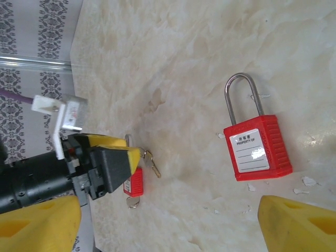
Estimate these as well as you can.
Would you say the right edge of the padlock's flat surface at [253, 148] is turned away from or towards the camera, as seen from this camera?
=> towards the camera
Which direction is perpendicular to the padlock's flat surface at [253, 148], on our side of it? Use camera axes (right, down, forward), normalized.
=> x=-0.82, y=0.05, z=-0.58
